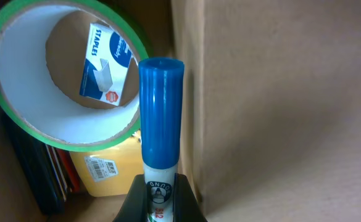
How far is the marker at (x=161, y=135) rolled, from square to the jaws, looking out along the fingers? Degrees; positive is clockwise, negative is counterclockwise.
1

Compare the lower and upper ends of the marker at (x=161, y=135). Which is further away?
Lower

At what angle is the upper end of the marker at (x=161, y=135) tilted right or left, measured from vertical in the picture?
1 degree right

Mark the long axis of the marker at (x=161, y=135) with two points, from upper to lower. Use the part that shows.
(x=162, y=57) and (x=159, y=221)

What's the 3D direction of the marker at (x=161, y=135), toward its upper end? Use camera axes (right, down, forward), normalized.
(0.05, -0.93, -0.36)

